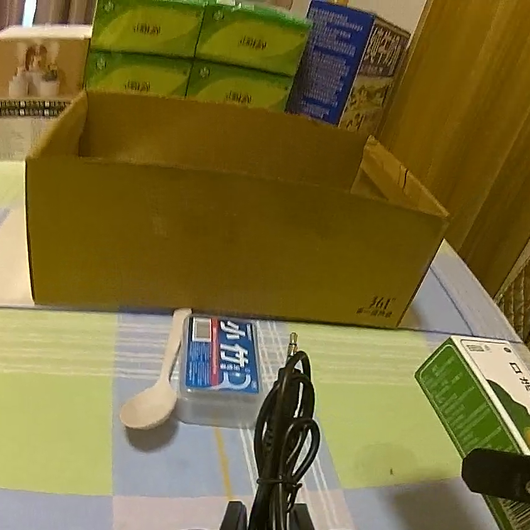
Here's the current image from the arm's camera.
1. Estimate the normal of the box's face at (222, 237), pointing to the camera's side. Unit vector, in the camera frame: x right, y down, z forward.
(0.15, 0.57, -0.81)
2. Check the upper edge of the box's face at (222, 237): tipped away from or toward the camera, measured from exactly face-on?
toward the camera
